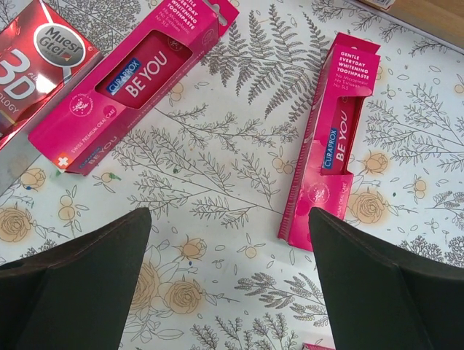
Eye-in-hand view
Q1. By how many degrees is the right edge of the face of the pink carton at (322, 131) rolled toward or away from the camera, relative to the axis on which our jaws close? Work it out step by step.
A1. Normal (right, down, forward): x=0.03, y=-0.10, z=-0.99
Line between the fingertips: x=1.00, y=0.00, z=0.00
Result: 2° away.

